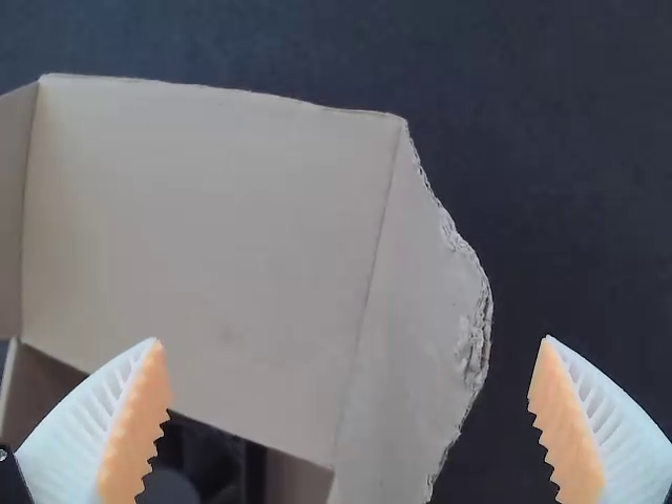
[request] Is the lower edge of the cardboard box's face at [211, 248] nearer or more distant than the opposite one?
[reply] More distant.
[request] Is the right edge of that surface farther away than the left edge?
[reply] No.
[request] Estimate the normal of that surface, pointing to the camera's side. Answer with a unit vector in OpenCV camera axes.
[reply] [-0.27, 0.14, -0.95]
